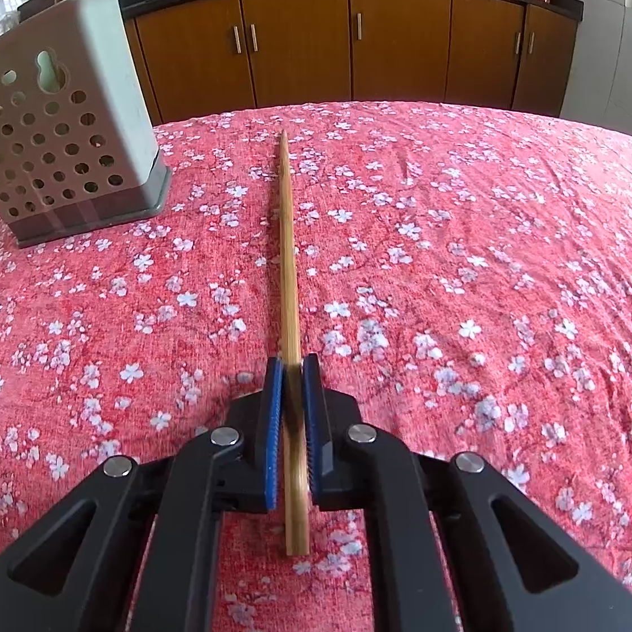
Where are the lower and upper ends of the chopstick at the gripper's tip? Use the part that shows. (x=299, y=556) and (x=283, y=131)
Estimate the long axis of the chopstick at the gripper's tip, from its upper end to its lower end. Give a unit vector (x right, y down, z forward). (0.08, 0.83, -0.55)
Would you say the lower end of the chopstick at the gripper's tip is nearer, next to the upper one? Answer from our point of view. yes
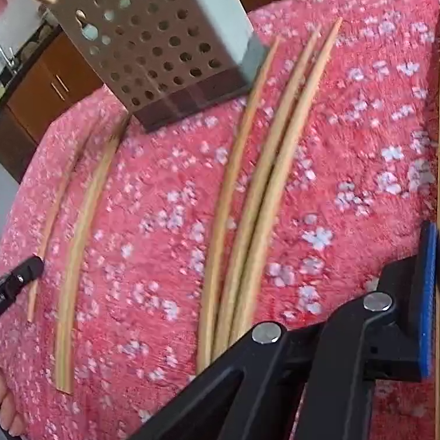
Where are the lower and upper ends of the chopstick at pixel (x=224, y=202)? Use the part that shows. (x=204, y=374) and (x=277, y=36)
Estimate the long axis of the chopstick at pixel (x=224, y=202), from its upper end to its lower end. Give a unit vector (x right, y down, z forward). (-0.22, 0.87, -0.44)
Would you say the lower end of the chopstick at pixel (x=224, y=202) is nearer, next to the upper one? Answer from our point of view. yes
